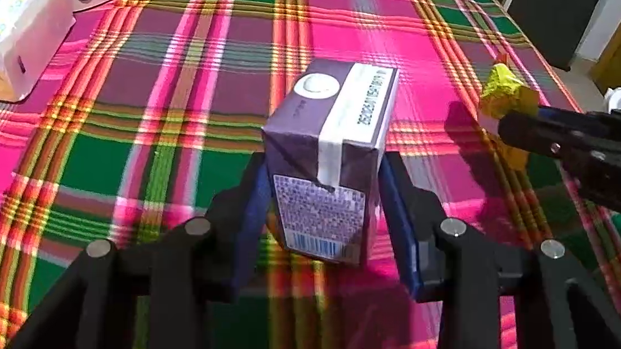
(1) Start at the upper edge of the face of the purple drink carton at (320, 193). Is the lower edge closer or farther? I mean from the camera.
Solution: farther
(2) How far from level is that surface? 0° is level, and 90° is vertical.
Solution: 81 degrees
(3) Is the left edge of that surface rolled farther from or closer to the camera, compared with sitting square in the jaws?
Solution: farther
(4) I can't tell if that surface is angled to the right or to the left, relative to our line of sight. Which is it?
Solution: left
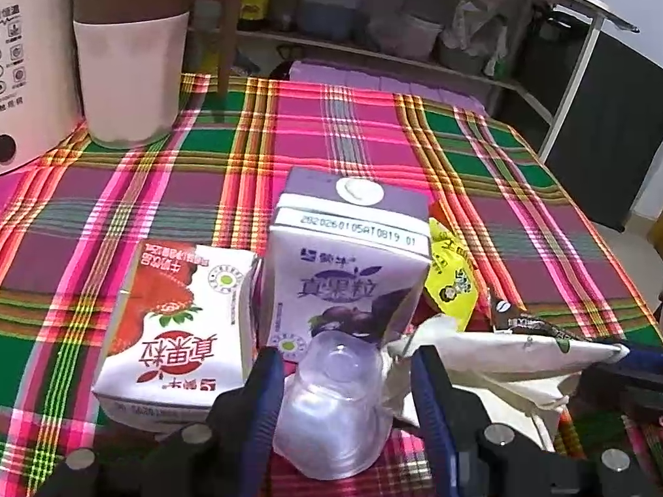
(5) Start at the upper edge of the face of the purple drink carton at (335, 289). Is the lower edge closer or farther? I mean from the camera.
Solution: farther
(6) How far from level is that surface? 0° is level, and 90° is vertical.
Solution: 85 degrees
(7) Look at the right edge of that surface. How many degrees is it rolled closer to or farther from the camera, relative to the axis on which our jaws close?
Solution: 5 degrees closer
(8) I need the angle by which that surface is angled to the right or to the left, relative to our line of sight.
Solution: 7 degrees left
